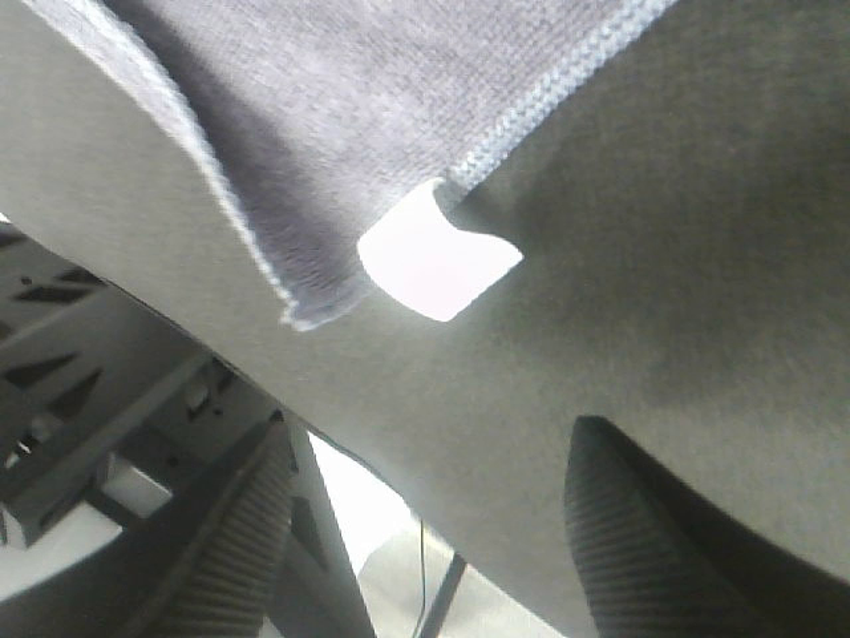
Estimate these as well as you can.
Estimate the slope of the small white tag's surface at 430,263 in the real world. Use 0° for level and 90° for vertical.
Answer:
14 degrees
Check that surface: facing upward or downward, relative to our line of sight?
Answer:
downward
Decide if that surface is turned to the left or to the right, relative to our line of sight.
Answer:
to the left
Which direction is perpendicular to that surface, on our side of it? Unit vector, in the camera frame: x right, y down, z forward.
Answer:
(-0.18, 0.64, -0.75)
